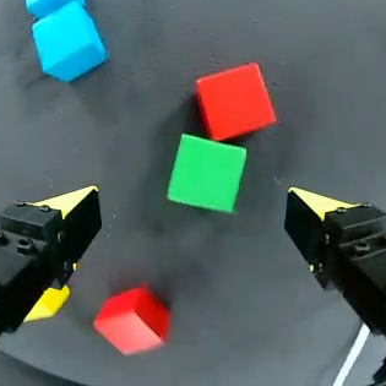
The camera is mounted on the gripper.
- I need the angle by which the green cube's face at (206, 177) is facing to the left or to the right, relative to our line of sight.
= Right by 4°
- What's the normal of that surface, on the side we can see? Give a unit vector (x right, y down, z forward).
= [0.02, 0.18, -0.98]
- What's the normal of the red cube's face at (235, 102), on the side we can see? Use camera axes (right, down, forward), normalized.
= [0.02, 0.21, -0.98]
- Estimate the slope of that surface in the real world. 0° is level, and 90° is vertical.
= 0°
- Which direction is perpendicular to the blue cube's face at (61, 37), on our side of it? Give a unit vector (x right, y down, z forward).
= [0.03, 0.20, -0.98]
